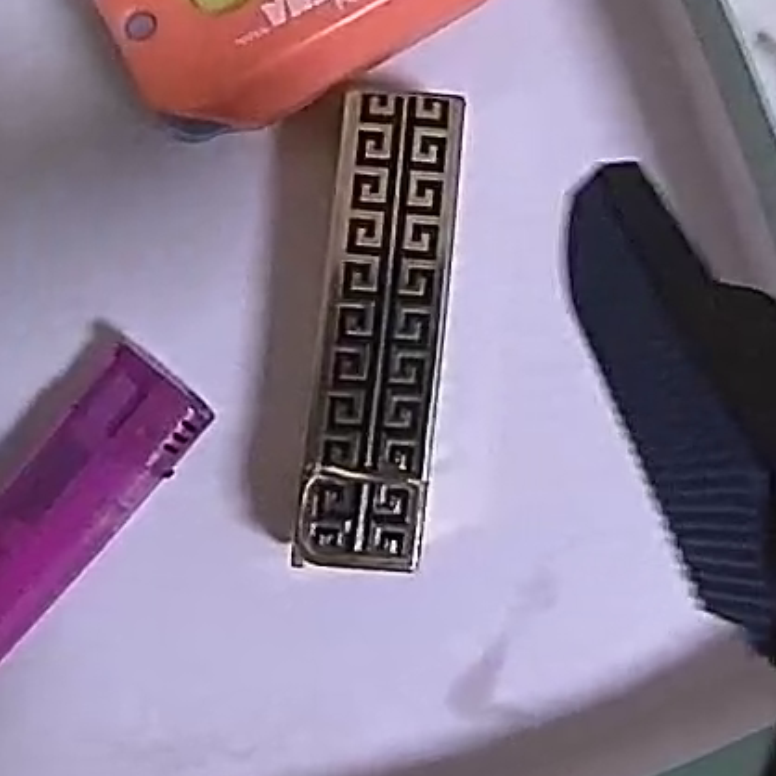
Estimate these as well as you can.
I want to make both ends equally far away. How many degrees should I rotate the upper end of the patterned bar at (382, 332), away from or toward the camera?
0 deg
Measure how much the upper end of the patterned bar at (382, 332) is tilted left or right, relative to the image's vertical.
right by 6 deg
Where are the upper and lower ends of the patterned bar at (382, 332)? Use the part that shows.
(402, 91) and (356, 571)
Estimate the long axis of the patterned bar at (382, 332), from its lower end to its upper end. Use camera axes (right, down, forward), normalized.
x=0.08, y=-0.99, z=-0.06
